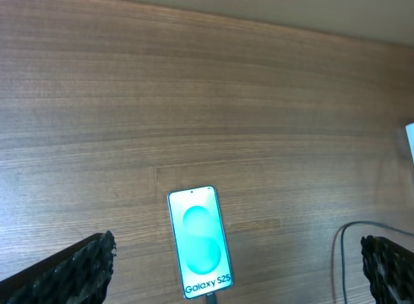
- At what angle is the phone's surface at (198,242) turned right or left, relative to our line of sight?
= 9 degrees right
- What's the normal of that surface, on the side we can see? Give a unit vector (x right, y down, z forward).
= x=0.19, y=-0.24, z=-0.95
